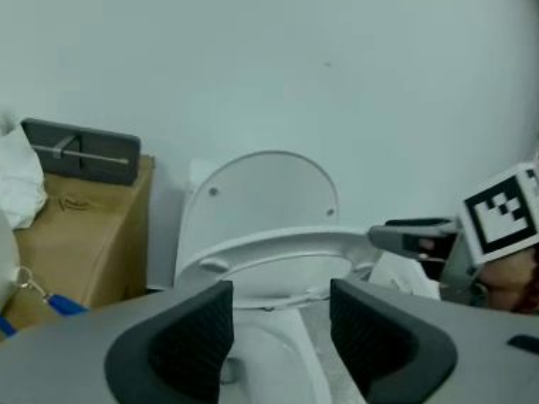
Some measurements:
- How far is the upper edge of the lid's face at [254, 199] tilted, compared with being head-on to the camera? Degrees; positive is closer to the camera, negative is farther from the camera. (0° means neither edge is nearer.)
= 26
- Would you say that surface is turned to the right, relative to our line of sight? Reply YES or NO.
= YES
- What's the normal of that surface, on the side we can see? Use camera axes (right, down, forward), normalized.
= [0.28, 0.44, -0.86]
